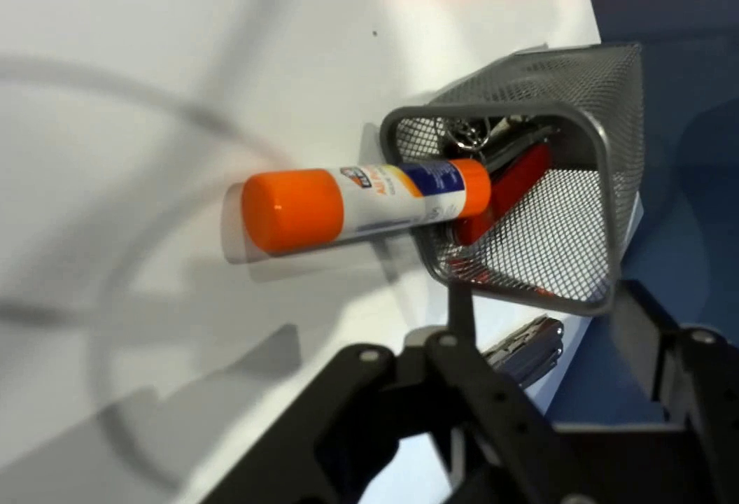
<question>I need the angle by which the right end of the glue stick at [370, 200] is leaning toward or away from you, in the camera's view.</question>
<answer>away by 41°</answer>
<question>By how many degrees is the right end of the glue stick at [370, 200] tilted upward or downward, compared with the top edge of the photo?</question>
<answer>up by 7°</answer>
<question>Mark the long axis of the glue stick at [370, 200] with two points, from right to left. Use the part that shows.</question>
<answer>[490, 185] and [242, 217]</answer>
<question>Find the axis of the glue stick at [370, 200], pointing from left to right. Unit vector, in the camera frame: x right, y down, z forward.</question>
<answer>(0.78, -0.17, 0.60)</answer>
